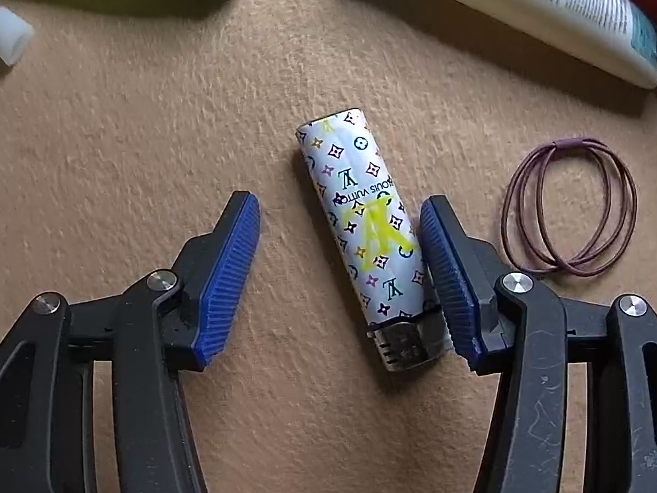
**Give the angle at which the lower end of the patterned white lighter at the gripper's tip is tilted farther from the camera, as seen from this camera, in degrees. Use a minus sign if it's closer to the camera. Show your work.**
Ends: lower (420, 366); upper (331, 114)
Axis, upper to lower (right, down, forward): x=0.30, y=0.95, z=-0.06
Result: -2

